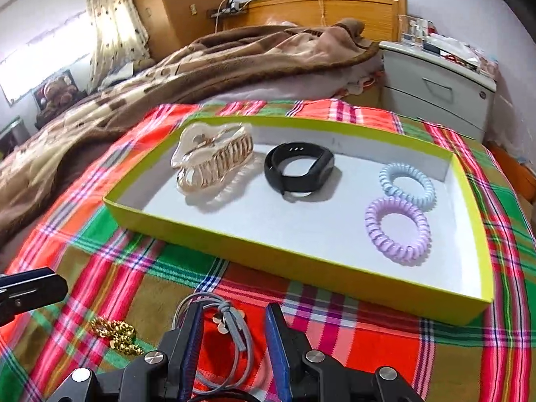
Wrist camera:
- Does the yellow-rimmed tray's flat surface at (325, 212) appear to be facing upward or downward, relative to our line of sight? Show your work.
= Normal (right, down, forward): (-0.10, -0.73, -0.68)
Result: Up.
